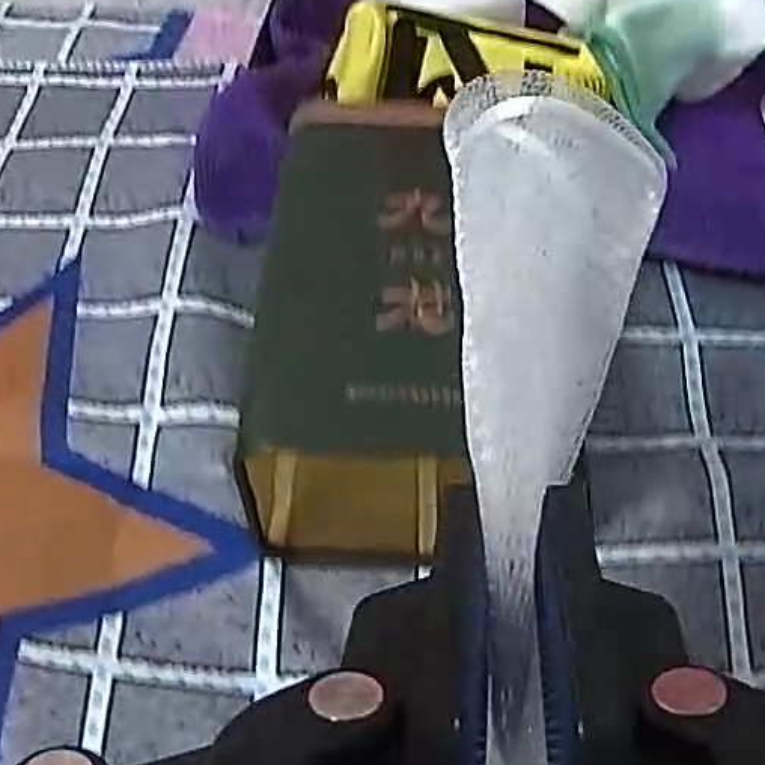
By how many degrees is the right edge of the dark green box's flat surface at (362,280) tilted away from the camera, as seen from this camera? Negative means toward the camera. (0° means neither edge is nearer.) -4
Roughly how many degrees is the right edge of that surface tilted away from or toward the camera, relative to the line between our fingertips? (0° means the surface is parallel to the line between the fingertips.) 3 degrees away
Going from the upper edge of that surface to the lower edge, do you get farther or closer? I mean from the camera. closer
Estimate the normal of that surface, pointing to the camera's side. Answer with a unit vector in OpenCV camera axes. (-0.04, -0.56, -0.83)
